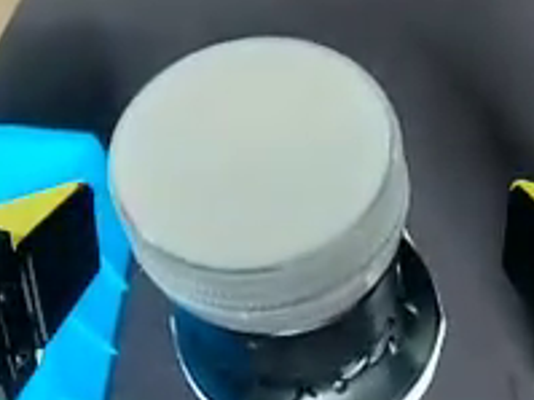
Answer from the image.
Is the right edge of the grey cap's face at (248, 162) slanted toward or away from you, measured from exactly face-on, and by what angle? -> 10° toward
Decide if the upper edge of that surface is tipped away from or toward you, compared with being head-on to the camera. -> away
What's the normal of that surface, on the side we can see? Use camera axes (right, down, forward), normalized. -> (-0.13, -0.40, -0.91)
